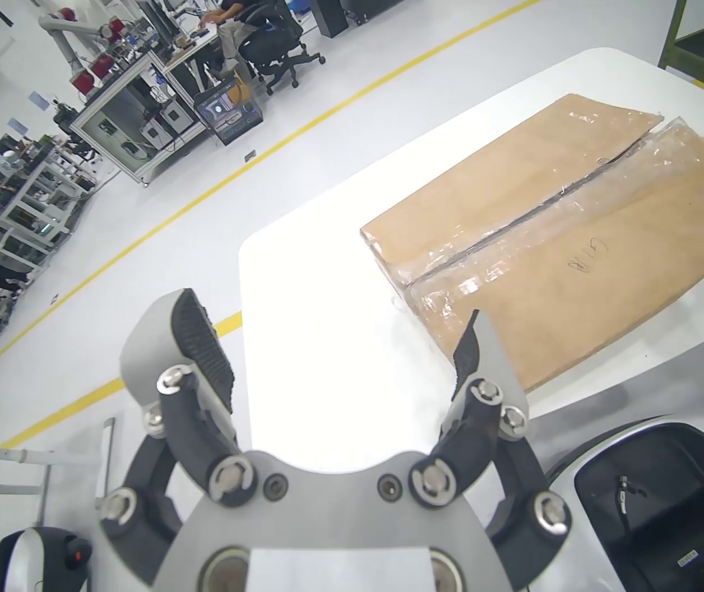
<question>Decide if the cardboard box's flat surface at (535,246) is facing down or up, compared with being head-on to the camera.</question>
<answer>up</answer>
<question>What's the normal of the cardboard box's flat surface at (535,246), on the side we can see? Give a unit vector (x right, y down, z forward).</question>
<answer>[-0.34, -0.46, -0.82]</answer>
